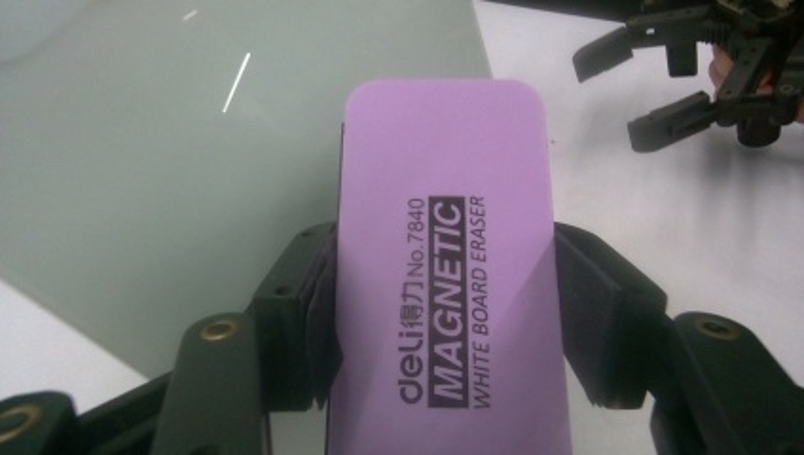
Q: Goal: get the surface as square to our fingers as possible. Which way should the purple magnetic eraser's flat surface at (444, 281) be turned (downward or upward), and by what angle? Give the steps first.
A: Normal (right, down, forward): x=0.04, y=-0.23, z=-0.97
Fingers: x=0.00, y=-0.30, z=0.95
Result: Turn it 31 degrees downward.
